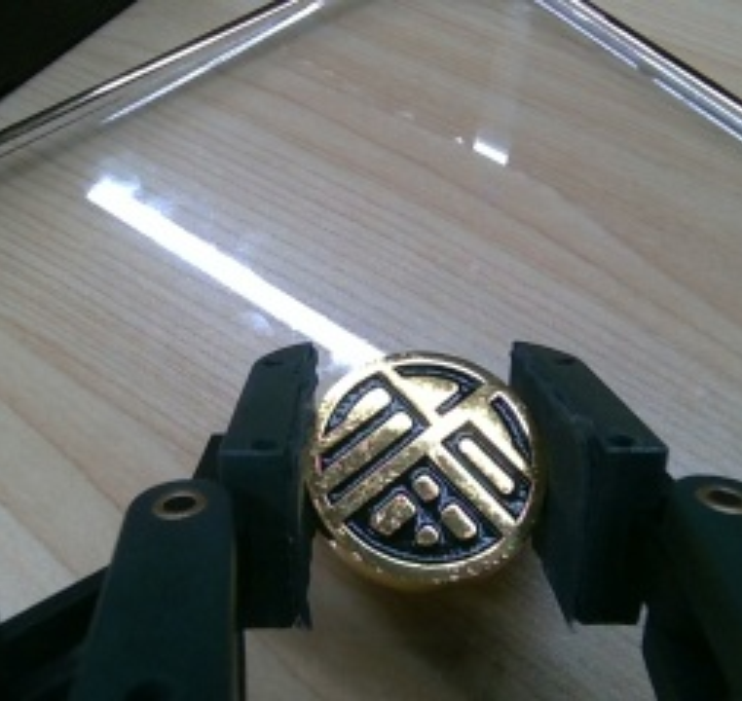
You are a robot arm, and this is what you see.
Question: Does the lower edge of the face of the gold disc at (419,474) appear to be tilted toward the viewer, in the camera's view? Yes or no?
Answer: yes

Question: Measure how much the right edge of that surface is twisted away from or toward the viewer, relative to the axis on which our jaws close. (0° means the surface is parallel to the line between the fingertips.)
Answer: 4 deg toward the viewer

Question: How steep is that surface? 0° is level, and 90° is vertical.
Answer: 3 deg

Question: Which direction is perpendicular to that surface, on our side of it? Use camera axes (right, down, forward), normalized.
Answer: [-0.05, -0.46, -0.88]

